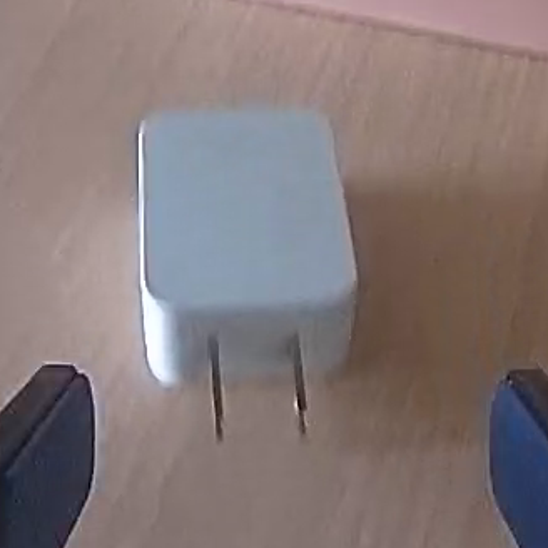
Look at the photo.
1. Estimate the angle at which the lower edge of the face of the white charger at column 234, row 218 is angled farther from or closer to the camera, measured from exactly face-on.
closer by 40 degrees
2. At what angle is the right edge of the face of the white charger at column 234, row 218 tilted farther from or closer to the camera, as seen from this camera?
0 degrees
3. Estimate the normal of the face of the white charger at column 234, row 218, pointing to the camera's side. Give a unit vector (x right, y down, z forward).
[0.02, -0.61, -0.79]
